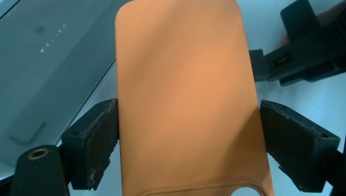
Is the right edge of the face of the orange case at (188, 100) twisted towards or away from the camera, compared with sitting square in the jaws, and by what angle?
0 degrees
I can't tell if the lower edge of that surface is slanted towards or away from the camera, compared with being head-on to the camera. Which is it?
towards
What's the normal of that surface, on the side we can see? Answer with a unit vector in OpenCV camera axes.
x=-0.01, y=-0.18, z=-0.98
